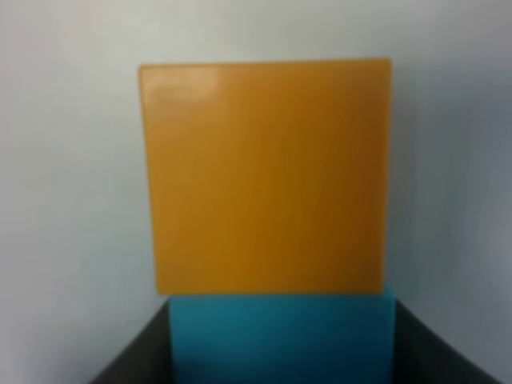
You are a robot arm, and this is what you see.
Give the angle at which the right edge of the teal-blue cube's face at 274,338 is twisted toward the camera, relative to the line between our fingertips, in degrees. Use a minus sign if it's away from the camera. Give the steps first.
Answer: Normal (right, down, forward): (-0.05, 0.24, -0.97)
Line between the fingertips: (1.00, 0.01, 0.03)
Result: 4
